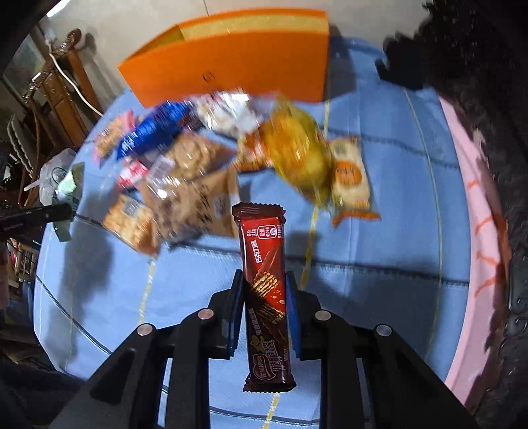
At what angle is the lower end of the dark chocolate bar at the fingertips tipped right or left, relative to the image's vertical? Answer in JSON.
{"direction": "right", "degrees": 5}
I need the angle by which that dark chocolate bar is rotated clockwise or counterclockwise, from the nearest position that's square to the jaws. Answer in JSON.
{"direction": "counterclockwise", "degrees": 5}
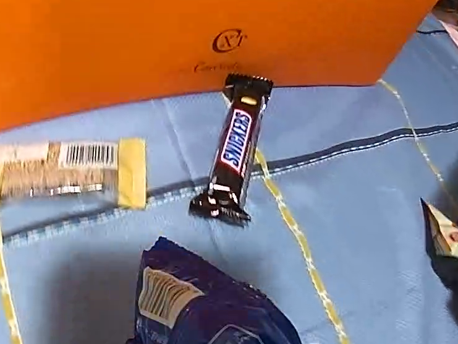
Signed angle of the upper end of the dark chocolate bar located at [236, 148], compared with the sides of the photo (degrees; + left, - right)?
-12
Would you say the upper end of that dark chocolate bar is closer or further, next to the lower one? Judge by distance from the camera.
further
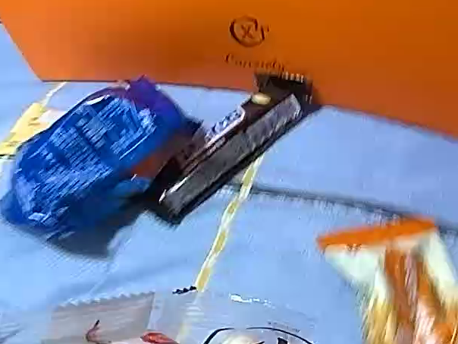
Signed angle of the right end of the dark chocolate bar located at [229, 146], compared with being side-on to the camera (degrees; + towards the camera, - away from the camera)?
-23
